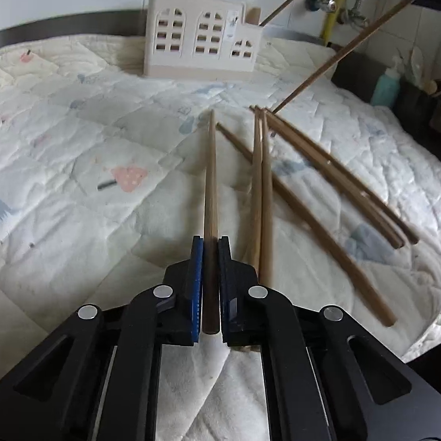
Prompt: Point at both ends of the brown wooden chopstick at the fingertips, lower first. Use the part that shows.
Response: (x=210, y=334) and (x=212, y=110)

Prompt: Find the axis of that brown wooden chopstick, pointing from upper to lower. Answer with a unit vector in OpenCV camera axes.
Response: [0.02, 0.69, -0.73]

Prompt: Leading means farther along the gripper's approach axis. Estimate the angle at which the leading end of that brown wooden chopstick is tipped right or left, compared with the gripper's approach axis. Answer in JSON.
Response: {"direction": "right", "degrees": 1}

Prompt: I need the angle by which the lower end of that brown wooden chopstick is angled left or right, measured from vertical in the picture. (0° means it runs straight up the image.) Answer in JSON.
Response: {"direction": "none", "degrees": 0}

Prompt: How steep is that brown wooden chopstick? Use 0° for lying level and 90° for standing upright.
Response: 6°

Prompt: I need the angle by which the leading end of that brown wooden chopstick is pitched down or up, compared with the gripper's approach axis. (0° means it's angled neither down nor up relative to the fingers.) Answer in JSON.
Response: {"direction": "up", "degrees": 19}

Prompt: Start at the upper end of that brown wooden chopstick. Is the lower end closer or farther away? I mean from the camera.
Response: Closer

